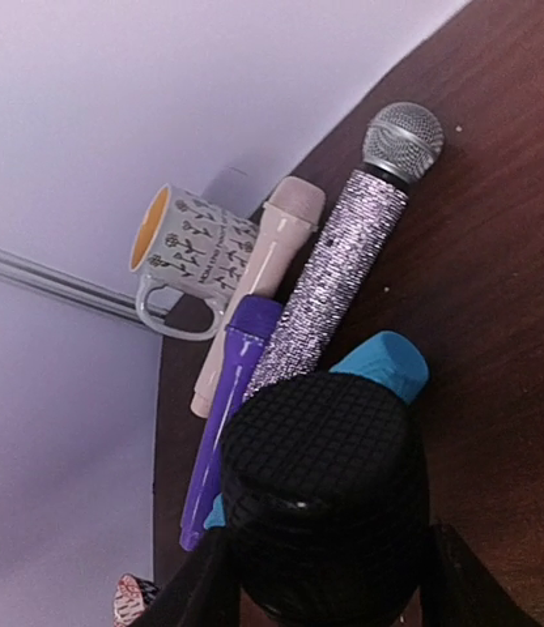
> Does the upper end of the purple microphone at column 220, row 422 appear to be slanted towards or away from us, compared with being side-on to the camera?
Towards.
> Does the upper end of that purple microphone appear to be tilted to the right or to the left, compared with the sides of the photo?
Right.
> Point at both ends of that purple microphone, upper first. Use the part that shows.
column 260, row 296 and column 184, row 549
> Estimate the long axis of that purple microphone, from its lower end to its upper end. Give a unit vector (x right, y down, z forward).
(0.32, -0.94, -0.09)
